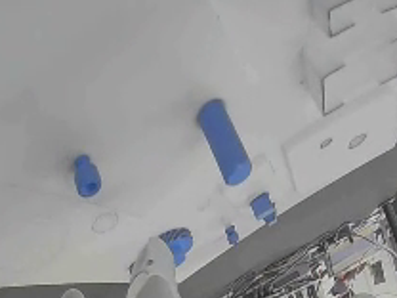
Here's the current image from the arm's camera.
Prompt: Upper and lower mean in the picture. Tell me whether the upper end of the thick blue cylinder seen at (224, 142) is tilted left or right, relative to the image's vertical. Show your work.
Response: Ends: upper (206, 104); lower (241, 181)
Result: Left.

